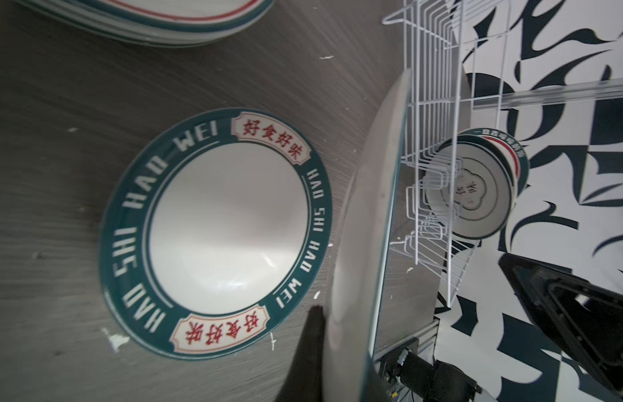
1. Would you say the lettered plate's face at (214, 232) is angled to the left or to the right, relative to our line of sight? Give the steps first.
Normal (right, down, forward): x=0.66, y=0.13, z=-0.74
Result: right
